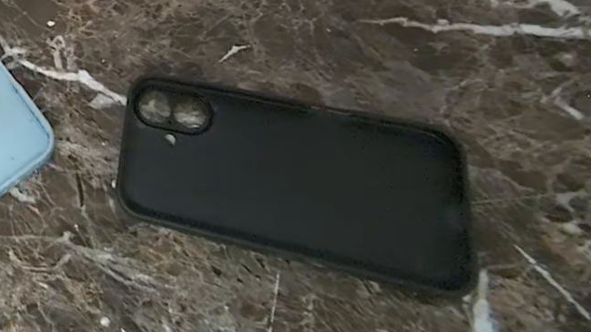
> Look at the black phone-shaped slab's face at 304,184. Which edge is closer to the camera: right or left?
Left.
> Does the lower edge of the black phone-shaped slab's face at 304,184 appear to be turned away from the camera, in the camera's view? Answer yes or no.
No.
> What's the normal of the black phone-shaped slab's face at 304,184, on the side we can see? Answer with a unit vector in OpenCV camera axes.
x=0.25, y=-0.30, z=-0.92
